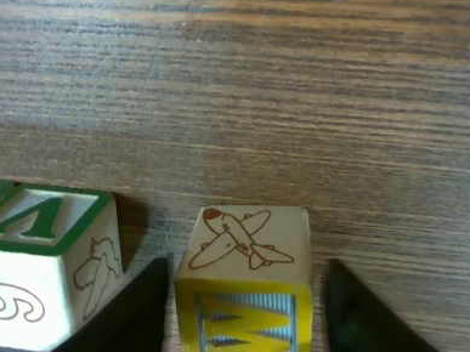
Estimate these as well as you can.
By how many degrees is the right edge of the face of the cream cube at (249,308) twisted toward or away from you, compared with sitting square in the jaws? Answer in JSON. {"direction": "toward", "degrees": 3}
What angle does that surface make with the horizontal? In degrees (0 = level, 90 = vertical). 6 degrees
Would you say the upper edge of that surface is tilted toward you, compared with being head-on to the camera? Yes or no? Yes
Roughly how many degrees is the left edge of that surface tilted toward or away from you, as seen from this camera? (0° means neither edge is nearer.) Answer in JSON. {"direction": "away", "degrees": 5}
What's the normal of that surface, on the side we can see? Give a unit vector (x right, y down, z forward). (-0.10, 0.36, -0.93)
